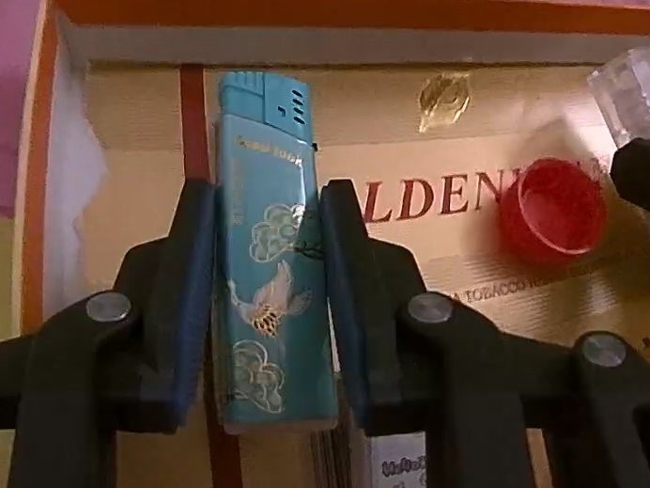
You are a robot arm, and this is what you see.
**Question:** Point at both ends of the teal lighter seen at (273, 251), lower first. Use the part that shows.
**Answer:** (278, 431) and (267, 70)

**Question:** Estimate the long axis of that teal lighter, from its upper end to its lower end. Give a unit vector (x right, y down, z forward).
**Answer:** [0.07, 0.97, -0.25]

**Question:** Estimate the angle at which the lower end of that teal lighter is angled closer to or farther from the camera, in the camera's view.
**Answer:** 16° closer

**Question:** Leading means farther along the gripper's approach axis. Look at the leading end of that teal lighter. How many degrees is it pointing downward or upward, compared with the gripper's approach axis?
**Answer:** 40° up

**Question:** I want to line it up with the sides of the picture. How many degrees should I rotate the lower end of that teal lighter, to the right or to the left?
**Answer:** turn it 2° left

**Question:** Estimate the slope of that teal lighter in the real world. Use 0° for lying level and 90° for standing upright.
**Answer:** 1°

